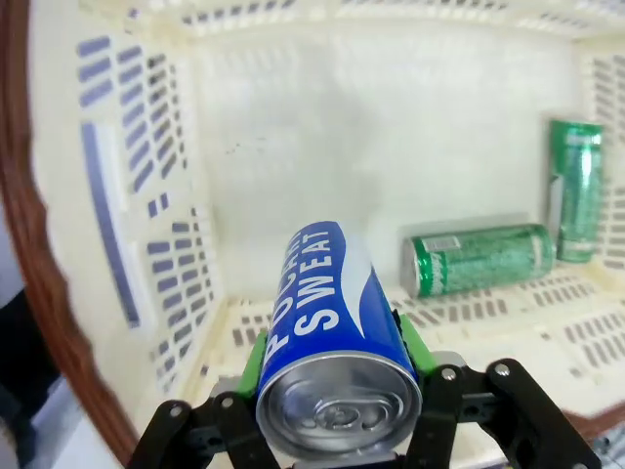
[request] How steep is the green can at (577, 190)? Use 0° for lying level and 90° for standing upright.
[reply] 2 degrees
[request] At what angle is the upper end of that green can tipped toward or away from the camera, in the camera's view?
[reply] Toward by 12 degrees
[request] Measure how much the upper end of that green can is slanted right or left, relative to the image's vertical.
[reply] 0 degrees
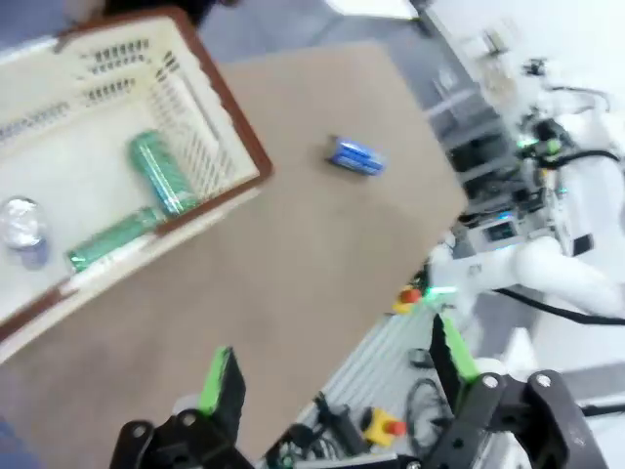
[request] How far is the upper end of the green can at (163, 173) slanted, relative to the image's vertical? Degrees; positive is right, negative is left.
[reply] -32
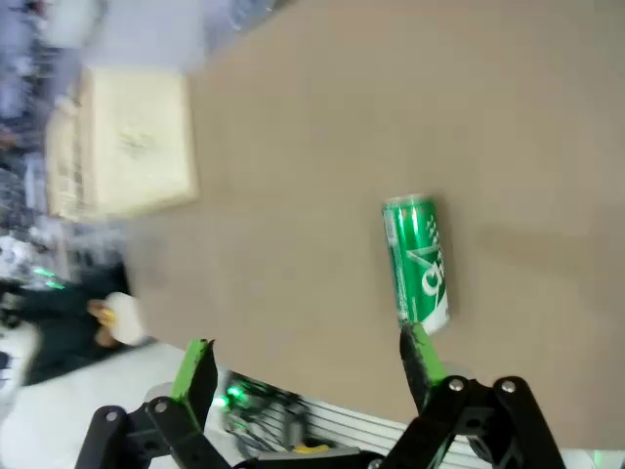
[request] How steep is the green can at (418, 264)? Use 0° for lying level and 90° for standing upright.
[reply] 1 degree
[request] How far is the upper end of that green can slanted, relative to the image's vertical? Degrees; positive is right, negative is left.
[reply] -8
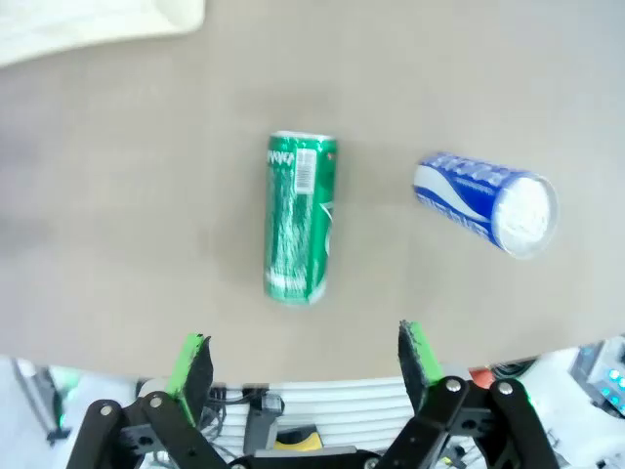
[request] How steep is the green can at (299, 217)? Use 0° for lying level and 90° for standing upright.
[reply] 2 degrees
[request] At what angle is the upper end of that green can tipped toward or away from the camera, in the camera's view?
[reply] Toward by 18 degrees
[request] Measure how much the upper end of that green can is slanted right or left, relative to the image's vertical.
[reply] Right by 1 degree
